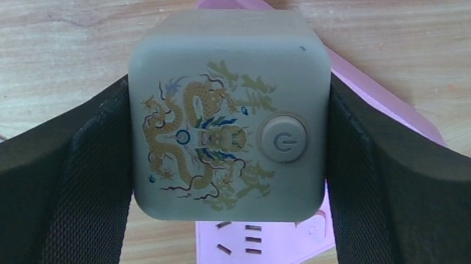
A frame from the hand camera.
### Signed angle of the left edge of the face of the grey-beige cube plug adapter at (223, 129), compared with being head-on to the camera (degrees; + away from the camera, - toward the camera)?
5

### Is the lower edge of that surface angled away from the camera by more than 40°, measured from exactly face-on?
no

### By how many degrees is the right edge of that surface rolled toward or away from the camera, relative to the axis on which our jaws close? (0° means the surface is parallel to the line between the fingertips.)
1° toward the camera

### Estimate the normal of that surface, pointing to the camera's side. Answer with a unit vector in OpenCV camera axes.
x=-0.06, y=0.41, z=-0.91

